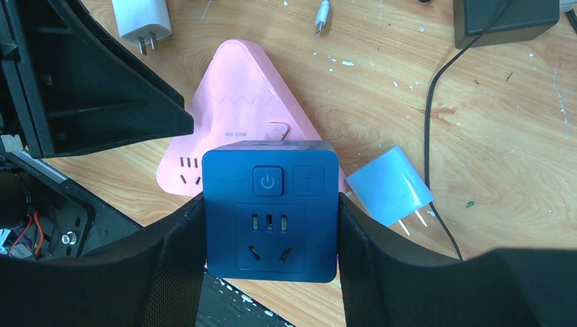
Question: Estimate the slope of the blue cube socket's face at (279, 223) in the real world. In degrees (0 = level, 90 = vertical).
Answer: 12°.

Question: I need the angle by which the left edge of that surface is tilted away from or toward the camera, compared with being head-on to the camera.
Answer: 6° away.

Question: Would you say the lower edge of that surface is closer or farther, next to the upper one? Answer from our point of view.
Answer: Farther.

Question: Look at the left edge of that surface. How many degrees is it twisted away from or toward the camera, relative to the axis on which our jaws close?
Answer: 5° away.

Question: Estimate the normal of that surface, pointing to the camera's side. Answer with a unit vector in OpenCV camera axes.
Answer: x=-0.08, y=0.10, z=-0.99

